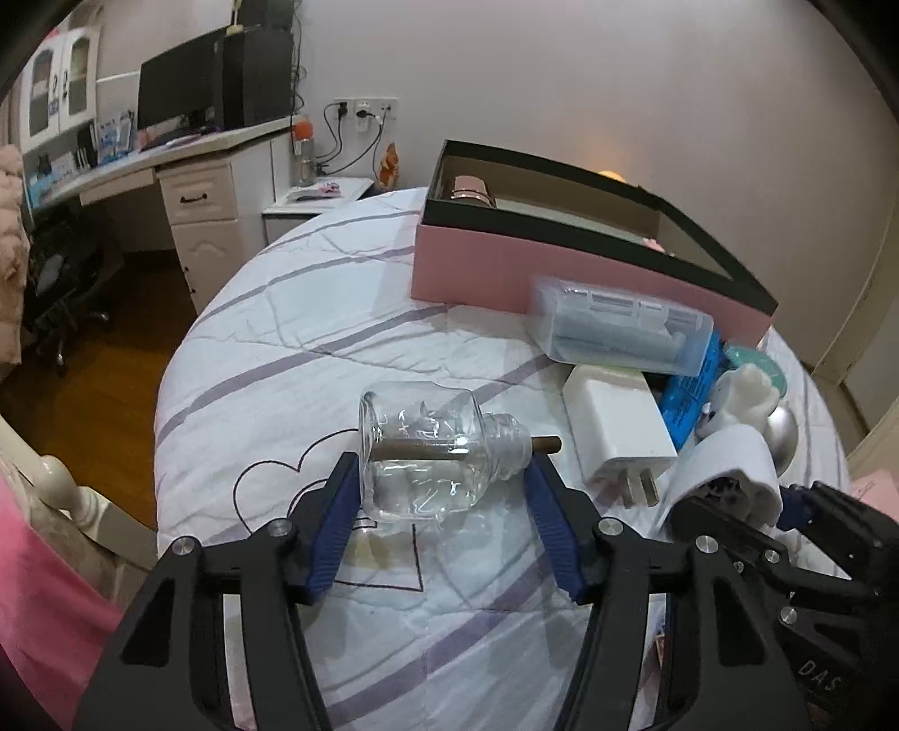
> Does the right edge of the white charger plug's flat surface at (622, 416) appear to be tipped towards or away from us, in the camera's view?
Away from us.
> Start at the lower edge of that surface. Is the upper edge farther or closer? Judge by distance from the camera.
Farther.
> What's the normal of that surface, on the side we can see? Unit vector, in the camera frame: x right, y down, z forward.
(0.13, -0.71, -0.70)
